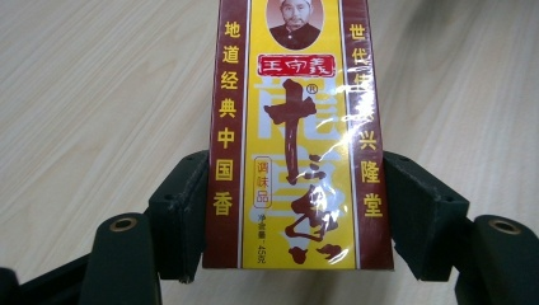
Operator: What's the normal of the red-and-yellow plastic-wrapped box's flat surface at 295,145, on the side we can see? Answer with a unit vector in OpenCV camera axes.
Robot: (0.00, -0.26, -0.97)
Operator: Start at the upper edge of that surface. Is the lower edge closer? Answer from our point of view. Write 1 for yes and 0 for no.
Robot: 1
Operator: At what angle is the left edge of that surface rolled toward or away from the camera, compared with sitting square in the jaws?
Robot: 0 deg
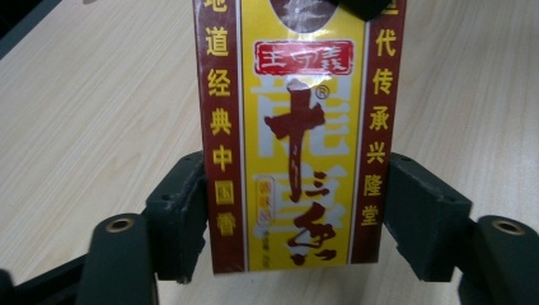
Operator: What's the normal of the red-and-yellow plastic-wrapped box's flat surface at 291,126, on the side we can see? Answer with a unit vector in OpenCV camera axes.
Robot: (0.05, 0.26, -0.96)
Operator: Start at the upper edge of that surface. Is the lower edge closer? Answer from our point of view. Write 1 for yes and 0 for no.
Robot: 0
